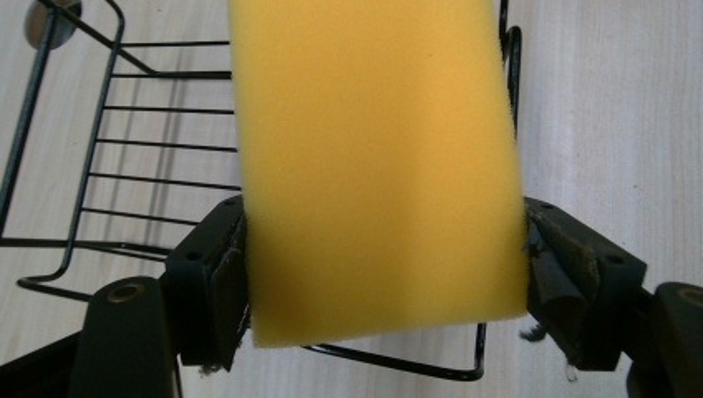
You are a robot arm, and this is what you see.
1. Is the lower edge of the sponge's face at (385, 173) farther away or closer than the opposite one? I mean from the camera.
closer
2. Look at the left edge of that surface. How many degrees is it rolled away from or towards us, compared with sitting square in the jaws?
1° towards
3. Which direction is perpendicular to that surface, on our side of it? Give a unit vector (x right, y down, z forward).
[0.02, -0.08, -1.00]
